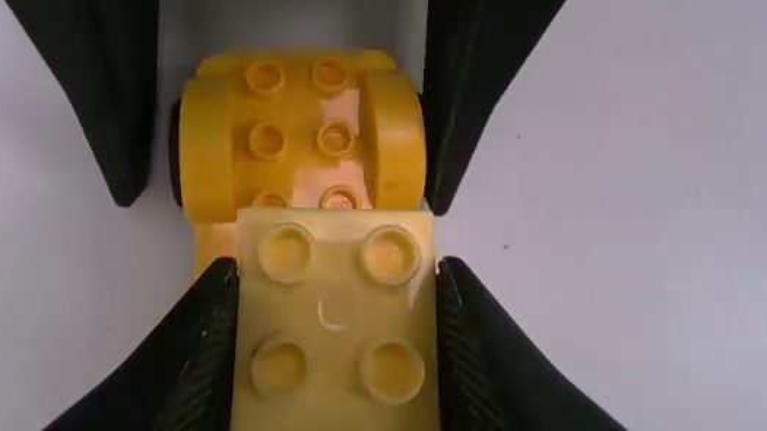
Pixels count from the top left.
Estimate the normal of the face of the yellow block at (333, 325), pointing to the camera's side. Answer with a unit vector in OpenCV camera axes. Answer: (0.10, -0.17, -0.98)
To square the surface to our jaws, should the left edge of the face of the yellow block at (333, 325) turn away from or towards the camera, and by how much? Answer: Turn it away from the camera by 1 degree.
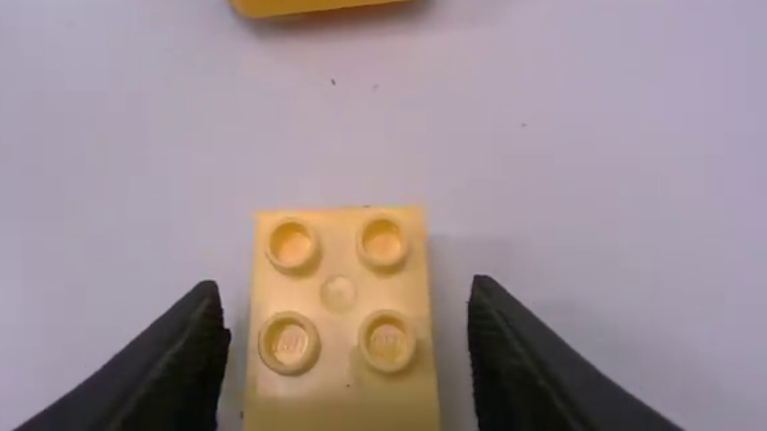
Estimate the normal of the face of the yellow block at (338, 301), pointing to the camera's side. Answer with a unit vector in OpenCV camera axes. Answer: (-0.01, -0.31, -0.95)
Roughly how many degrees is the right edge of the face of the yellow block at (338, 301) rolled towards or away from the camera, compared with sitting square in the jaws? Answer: Towards the camera by 4 degrees.
